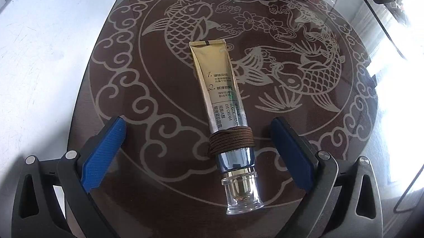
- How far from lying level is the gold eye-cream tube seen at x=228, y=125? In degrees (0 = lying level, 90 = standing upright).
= 8 degrees
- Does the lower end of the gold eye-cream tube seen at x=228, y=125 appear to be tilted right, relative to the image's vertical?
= Yes
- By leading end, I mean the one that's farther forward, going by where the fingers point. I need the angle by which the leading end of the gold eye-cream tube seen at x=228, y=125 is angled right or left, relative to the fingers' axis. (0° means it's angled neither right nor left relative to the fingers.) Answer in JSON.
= {"direction": "left", "degrees": 8}
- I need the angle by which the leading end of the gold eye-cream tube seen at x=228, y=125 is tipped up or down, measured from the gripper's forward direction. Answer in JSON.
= {"direction": "up", "degrees": 33}
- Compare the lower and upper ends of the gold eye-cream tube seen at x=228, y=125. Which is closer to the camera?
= Lower
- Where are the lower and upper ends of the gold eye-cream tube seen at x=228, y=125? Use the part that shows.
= x=245, y=212 and x=206, y=37
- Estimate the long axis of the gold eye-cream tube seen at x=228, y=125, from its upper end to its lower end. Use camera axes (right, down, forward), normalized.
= (0.16, 0.89, -0.42)
